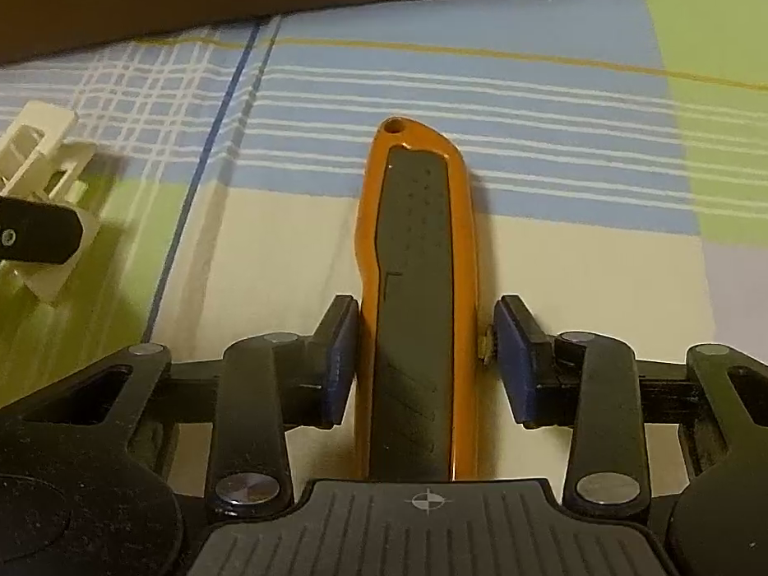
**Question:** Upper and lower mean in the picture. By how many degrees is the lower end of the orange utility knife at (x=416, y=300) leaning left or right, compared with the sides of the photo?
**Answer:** 2 degrees right.

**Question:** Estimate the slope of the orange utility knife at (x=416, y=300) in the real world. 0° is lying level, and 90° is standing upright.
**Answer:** 4 degrees.

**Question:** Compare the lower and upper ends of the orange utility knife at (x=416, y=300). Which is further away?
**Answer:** Upper.

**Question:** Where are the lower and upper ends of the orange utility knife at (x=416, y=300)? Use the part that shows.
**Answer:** (x=423, y=481) and (x=411, y=117)

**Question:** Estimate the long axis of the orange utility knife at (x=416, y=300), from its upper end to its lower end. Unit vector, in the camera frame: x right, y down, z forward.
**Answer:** [0.00, 0.87, -0.50]

